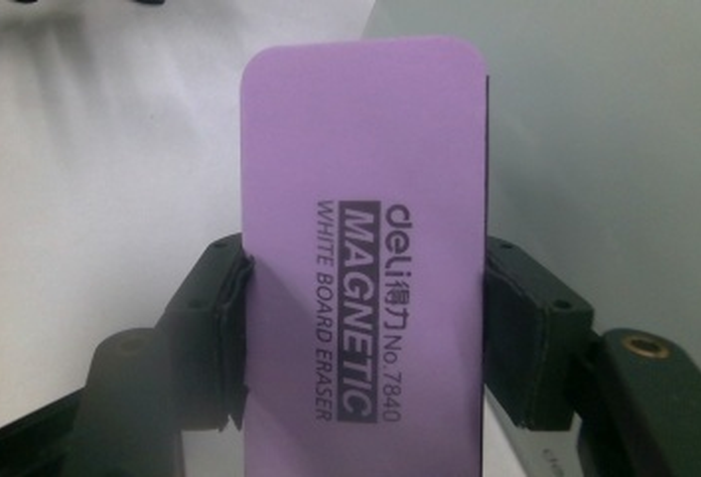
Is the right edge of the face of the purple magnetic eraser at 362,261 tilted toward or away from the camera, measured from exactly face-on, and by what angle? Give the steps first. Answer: Normal (right, down, forward): (-0.08, 0.02, -1.00)
Result: 3° toward the camera.
